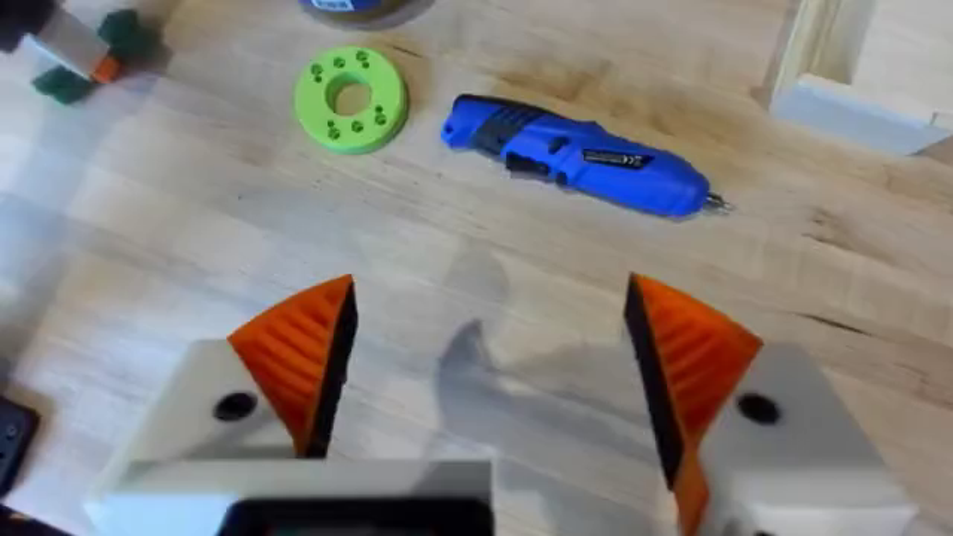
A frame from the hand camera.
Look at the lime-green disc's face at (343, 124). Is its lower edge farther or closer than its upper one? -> closer
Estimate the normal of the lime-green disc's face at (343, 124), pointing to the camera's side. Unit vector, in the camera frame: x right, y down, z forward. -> [-0.05, -0.13, -0.99]
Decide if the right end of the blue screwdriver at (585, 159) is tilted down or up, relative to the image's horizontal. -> down
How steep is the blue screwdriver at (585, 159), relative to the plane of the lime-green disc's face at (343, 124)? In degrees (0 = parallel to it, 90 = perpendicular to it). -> 4°
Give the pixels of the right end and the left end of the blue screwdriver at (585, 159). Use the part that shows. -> (731, 211) and (448, 110)
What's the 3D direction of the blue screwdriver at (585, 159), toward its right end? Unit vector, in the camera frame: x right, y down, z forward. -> [0.91, 0.37, -0.16]
